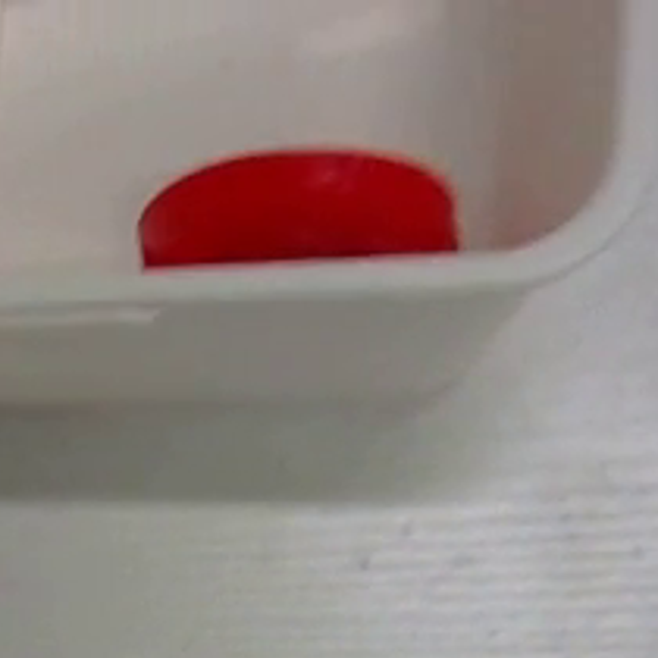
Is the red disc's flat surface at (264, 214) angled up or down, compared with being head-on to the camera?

down

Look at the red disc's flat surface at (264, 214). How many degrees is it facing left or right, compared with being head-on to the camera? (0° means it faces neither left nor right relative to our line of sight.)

15 degrees left

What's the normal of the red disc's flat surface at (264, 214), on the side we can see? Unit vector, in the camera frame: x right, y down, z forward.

(-0.19, 0.57, -0.80)

